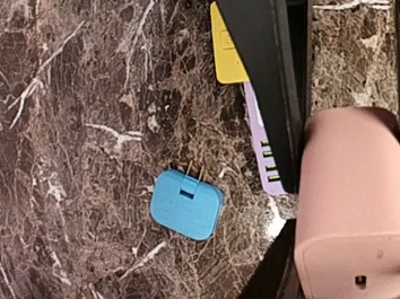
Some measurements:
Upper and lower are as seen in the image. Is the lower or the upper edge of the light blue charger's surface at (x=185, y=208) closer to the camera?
the upper edge
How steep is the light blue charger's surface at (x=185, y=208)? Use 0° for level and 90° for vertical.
2°
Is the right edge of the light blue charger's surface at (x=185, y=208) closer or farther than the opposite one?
closer
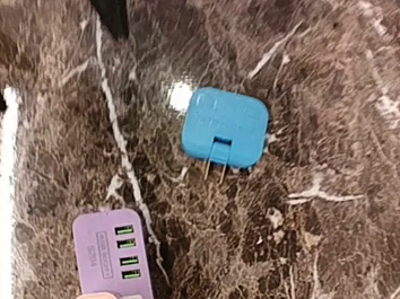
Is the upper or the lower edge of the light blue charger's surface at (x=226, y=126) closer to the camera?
the lower edge
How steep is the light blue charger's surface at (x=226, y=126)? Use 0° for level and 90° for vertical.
1°
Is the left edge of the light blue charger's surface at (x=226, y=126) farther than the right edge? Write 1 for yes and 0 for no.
0
